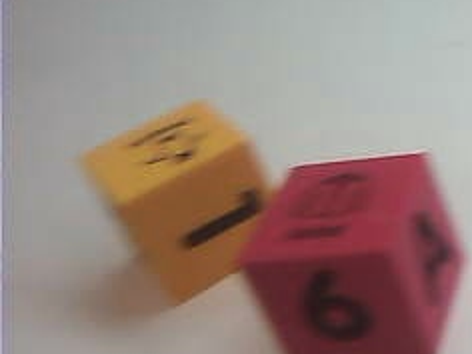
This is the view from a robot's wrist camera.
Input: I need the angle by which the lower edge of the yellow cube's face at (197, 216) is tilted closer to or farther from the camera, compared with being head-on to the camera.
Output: 24° farther
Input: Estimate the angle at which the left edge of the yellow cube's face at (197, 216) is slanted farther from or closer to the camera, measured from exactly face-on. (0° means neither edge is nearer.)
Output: 21° closer
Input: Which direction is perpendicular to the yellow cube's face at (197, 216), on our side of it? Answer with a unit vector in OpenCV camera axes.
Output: x=0.36, y=0.35, z=-0.86
